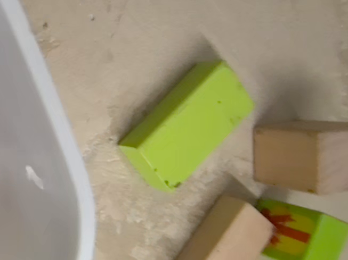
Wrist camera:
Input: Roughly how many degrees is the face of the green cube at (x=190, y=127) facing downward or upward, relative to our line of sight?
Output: down by 6°
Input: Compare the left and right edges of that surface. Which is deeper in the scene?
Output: right
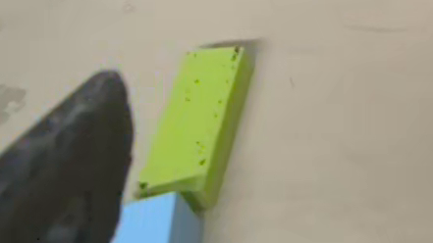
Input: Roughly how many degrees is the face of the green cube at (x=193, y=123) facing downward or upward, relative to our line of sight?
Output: up by 33°
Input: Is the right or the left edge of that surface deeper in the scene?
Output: left
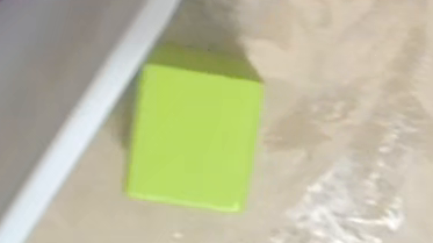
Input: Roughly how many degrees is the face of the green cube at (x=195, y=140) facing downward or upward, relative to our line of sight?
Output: down by 14°
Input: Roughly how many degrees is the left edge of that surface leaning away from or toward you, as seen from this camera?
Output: toward by 2°
